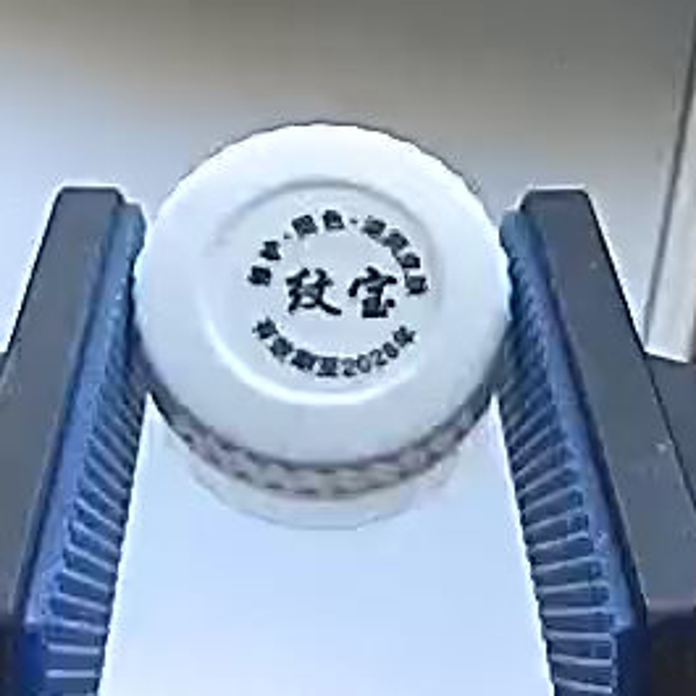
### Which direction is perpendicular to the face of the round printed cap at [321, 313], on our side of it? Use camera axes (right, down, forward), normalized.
[-0.03, -0.39, -0.92]

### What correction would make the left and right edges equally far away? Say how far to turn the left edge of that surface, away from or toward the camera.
Turn it toward the camera by 3 deg.

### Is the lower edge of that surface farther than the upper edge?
No.

